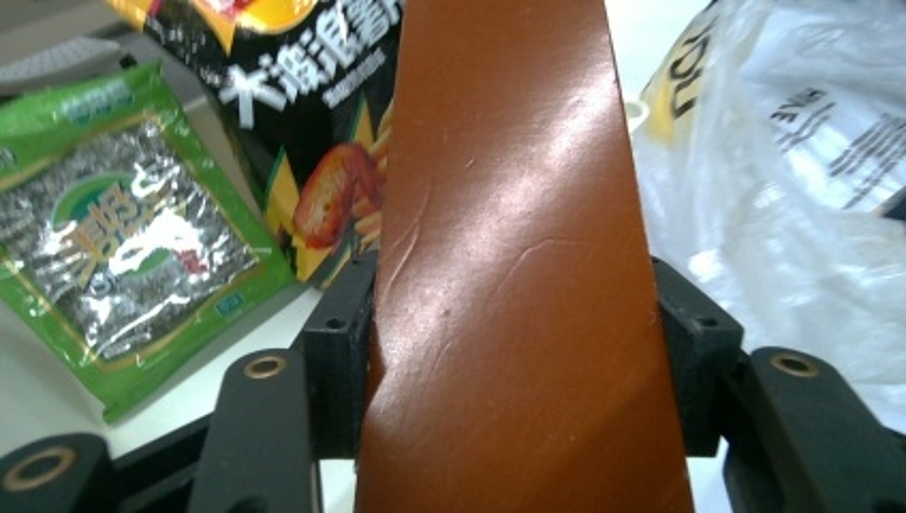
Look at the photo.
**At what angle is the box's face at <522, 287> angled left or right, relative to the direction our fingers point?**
4 deg left

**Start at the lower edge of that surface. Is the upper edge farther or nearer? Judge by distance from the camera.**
farther

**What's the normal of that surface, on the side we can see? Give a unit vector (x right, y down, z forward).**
x=-0.05, y=-0.41, z=-0.91

